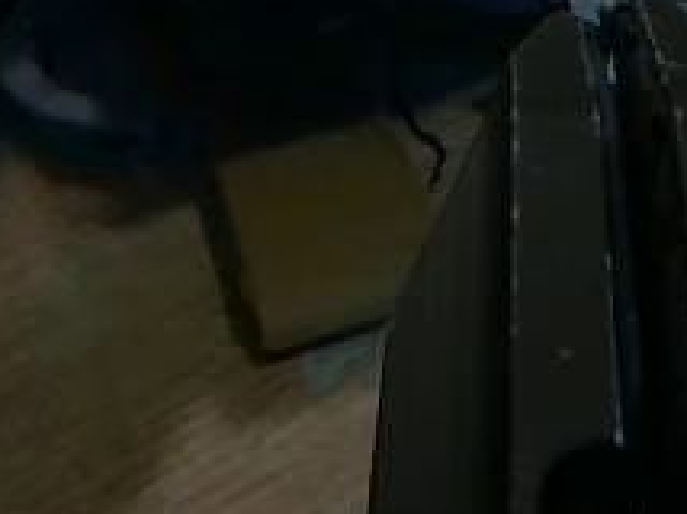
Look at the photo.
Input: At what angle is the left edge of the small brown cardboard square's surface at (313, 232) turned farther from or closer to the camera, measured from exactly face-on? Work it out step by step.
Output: Normal (right, down, forward): [0.04, -0.66, -0.75]
Result: 2° closer
